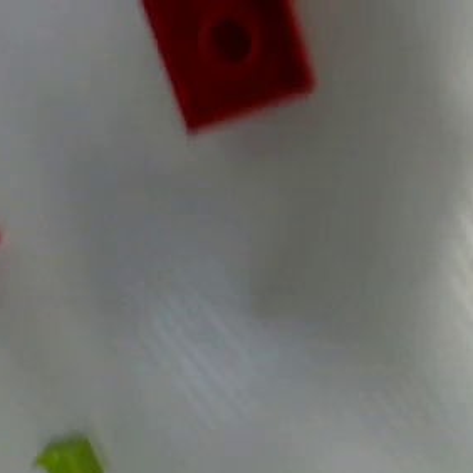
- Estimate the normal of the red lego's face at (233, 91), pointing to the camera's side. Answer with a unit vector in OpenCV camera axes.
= [-0.19, 0.26, -0.95]
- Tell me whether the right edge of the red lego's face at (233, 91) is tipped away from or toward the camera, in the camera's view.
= toward
